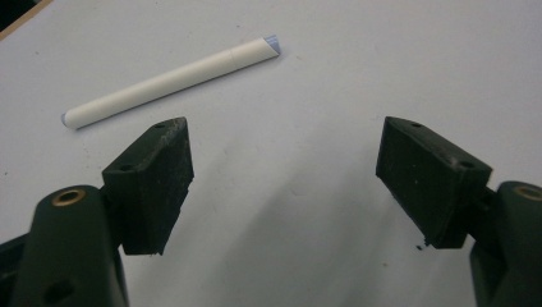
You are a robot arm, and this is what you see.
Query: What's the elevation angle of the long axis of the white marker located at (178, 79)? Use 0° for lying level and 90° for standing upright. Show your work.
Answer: Ends: left (63, 122); right (278, 42)
Axis, right to left (right, down, forward): [-0.95, 0.30, 0.12]
Up: [-0.26, -0.49, -0.83]
Result: 0 deg
